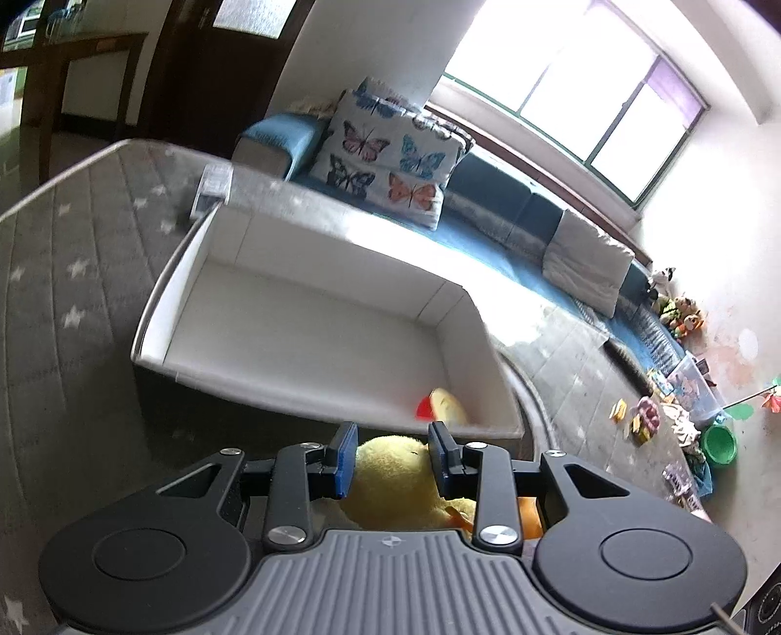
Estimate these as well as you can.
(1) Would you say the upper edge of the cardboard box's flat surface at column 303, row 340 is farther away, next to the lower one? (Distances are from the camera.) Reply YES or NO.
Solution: YES
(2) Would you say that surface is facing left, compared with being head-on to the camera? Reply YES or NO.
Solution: NO
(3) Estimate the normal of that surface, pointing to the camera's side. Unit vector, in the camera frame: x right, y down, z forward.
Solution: x=0.46, y=-0.66, z=-0.59
